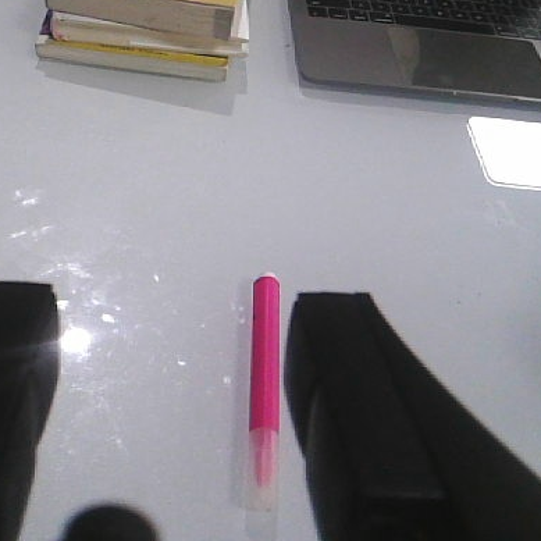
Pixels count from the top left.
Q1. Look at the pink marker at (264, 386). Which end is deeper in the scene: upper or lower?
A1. upper

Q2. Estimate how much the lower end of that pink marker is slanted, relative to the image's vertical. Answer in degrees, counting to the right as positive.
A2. -1

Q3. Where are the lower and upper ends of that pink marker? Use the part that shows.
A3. (261, 510) and (267, 274)

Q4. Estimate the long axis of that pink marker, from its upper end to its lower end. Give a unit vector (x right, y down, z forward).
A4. (-0.03, 0.82, -0.58)

